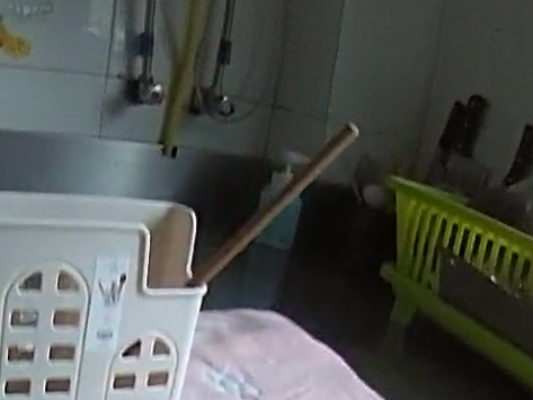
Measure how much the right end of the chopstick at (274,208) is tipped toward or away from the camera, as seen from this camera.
14 degrees toward
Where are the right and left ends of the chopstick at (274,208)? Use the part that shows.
(357,127) and (191,289)
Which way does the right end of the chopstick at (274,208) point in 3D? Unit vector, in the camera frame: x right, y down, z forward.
x=0.69, y=-0.69, z=-0.23
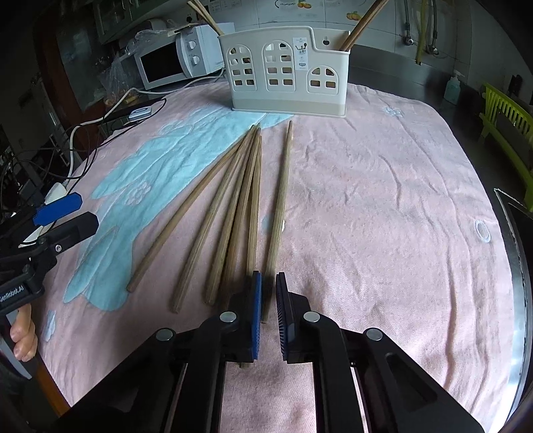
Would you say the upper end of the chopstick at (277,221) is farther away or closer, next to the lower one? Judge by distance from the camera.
farther away
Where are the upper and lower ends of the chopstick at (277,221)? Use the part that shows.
(291,120) and (262,322)
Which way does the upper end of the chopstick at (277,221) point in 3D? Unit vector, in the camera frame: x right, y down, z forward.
x=0.15, y=-0.78, z=0.61
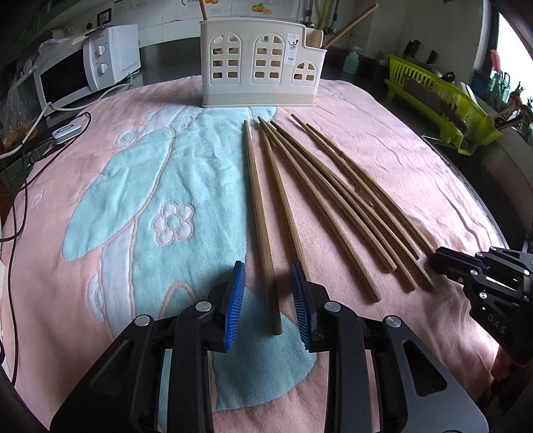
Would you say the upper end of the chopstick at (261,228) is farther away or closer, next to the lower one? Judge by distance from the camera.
farther away
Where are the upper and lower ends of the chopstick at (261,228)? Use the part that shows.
(246,120) and (278,335)
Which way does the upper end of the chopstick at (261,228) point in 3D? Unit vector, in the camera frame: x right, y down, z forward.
x=-0.14, y=-0.80, z=0.58
